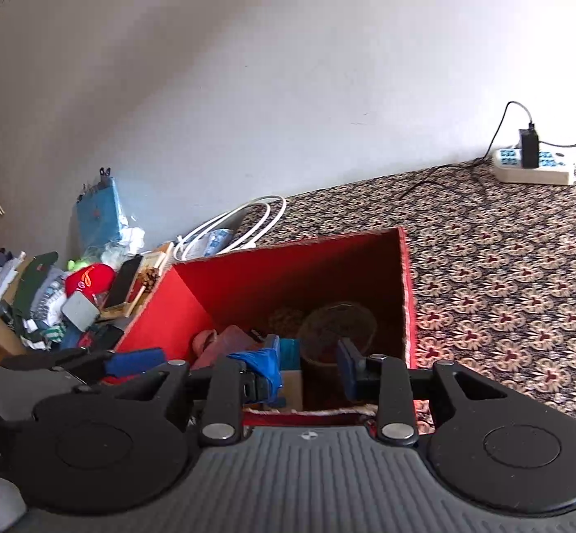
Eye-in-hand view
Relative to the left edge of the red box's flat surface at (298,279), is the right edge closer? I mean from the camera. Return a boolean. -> True
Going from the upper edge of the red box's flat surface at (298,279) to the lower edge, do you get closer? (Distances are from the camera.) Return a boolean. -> False
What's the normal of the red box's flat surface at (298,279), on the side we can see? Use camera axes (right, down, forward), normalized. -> (-0.25, 0.63, -0.74)
